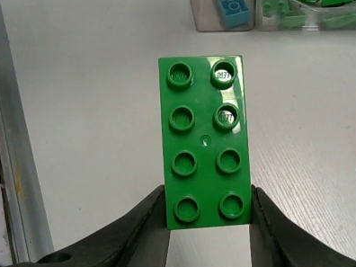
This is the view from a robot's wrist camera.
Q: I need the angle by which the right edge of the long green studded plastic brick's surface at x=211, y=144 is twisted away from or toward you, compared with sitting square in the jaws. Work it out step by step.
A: Normal (right, down, forward): (-0.06, -0.15, -0.99)
Line between the fingertips: (0.99, 0.00, -0.14)
Result: away by 4 deg
